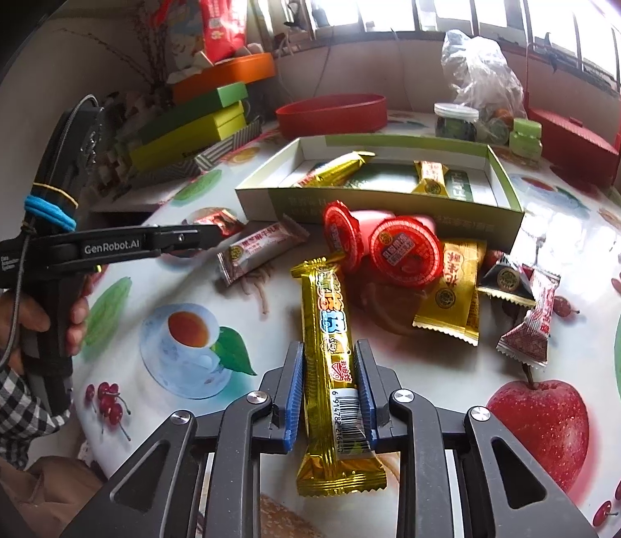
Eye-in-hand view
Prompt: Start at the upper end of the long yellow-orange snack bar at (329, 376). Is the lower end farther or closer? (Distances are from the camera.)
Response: closer

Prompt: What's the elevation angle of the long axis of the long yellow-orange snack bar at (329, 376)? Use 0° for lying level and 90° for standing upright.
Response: 2°

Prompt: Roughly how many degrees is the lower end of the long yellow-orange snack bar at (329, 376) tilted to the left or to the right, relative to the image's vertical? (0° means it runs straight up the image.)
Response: right by 5°

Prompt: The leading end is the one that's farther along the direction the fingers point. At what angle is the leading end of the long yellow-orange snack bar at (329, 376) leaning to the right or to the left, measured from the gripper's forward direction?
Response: left by 5°

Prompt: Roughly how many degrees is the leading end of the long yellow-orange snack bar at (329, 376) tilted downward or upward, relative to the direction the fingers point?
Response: up by 36°

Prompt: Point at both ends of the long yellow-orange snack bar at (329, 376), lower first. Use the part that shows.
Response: (340, 494) and (319, 255)

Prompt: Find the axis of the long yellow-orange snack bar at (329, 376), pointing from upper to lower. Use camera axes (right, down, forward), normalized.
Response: (0.03, 0.74, -0.67)

